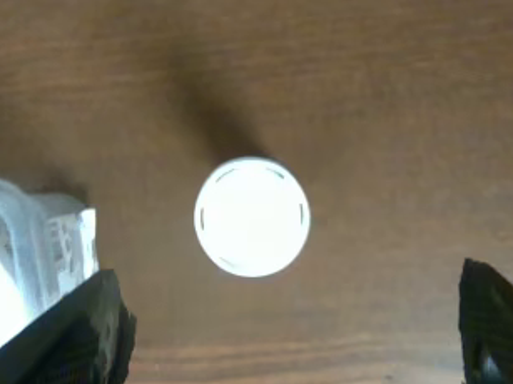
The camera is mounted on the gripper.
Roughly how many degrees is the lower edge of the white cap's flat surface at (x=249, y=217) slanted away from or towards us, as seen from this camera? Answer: 6 degrees away from us
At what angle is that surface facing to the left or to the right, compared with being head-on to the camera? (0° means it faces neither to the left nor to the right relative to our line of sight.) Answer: 1 degree to the left
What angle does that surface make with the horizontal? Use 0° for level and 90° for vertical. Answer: 3 degrees
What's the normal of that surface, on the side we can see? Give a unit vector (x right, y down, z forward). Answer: (0.00, 0.05, -1.00)
